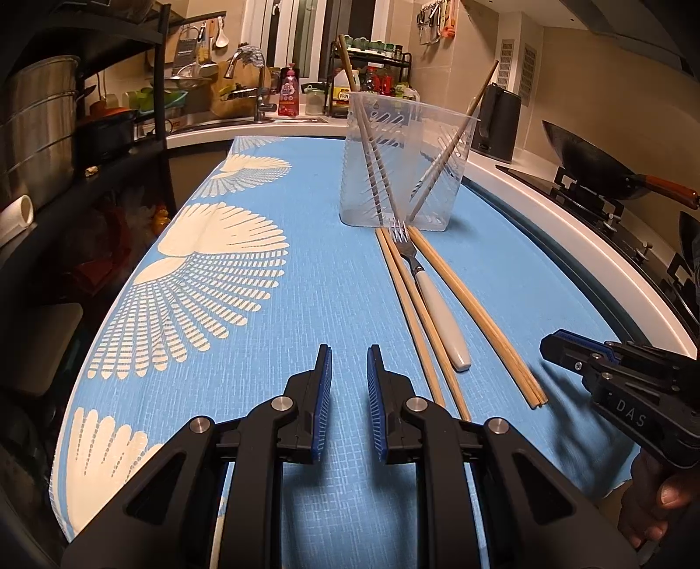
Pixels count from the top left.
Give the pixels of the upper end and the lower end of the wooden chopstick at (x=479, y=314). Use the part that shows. (x=407, y=228) and (x=542, y=406)
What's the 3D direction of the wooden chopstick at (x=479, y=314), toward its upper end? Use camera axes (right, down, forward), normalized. [-0.25, -0.62, 0.74]
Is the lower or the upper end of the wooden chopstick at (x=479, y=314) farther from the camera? Upper
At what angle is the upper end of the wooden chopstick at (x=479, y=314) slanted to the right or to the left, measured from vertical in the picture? Left by 37°
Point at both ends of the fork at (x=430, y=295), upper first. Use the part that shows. (x=390, y=221) and (x=466, y=370)
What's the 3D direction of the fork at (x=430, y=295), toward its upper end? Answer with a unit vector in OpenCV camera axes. [-0.10, -0.59, 0.80]
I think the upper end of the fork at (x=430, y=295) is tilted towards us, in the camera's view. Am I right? No
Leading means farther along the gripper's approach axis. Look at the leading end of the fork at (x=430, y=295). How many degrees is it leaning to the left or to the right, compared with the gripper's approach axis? Left by 6°
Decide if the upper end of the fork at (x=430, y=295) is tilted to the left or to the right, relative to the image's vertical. Left
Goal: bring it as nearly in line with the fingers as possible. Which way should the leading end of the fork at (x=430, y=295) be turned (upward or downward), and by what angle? Turn it down by 21°
